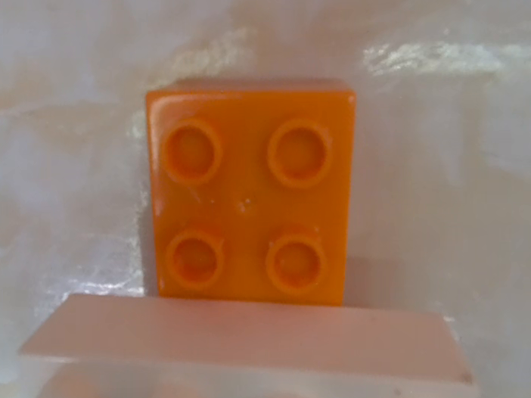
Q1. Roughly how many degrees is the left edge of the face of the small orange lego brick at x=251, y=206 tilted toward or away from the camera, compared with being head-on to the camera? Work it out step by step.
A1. Normal (right, down, forward): x=-0.04, y=0.26, z=-0.97
Result: Away by 4 degrees

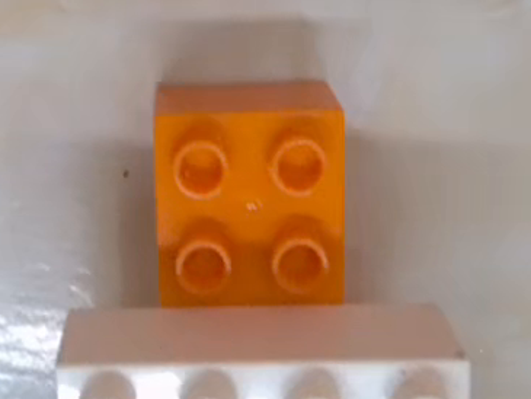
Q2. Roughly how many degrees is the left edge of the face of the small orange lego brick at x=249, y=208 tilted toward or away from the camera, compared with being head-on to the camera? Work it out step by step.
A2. Normal (right, down, forward): x=0.13, y=0.23, z=-0.97
Result: Toward by 7 degrees

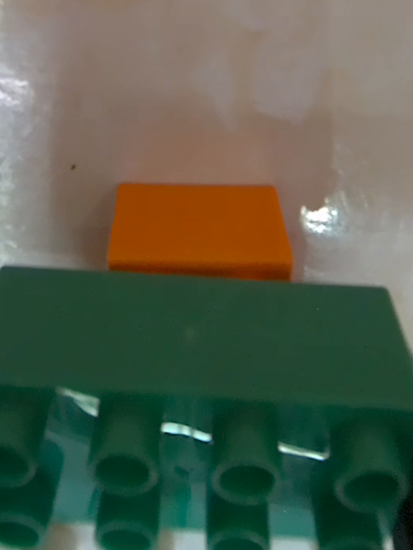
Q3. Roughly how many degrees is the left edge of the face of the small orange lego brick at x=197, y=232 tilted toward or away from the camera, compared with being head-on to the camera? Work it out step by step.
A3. Normal (right, down, forward): x=0.06, y=-0.75, z=-0.66
Result: Toward by 5 degrees

